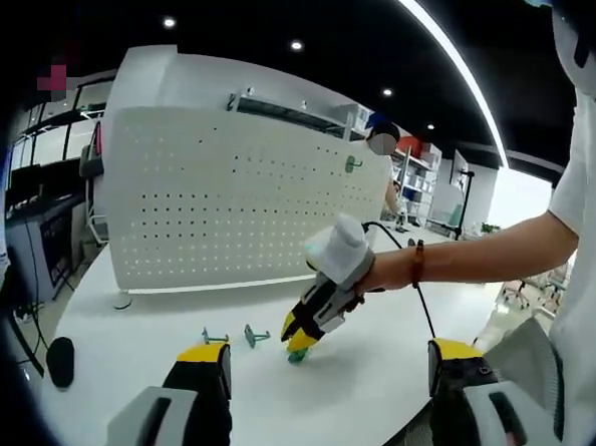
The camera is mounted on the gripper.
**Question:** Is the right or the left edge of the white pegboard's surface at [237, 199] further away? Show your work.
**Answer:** Normal (right, down, forward): x=0.46, y=0.27, z=-0.85
Result: right

